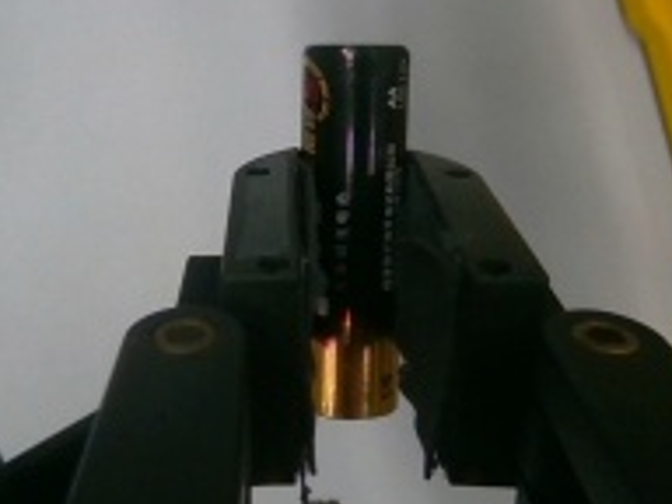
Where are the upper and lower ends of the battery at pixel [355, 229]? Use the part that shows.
[351, 46] and [360, 418]
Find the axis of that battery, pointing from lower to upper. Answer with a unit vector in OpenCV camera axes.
[-0.02, -0.99, -0.15]
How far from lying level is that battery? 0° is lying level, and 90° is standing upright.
7 degrees
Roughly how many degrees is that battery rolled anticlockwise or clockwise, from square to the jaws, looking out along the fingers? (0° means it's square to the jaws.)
2 degrees anticlockwise
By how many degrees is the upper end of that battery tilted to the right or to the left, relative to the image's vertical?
1 degree to the left
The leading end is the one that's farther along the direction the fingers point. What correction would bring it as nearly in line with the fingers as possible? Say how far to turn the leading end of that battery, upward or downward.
Turn it 75 degrees downward
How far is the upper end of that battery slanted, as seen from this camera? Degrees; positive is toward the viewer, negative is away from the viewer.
8
